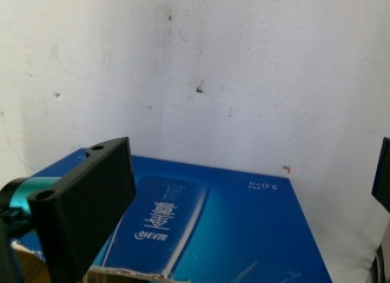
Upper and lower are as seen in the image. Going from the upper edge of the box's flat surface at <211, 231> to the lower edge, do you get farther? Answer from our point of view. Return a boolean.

false

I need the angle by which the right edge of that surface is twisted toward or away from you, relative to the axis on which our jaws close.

8 degrees away from me

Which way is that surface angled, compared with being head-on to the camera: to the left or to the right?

to the right

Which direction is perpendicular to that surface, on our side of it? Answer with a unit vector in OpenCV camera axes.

(0.10, -0.93, -0.34)

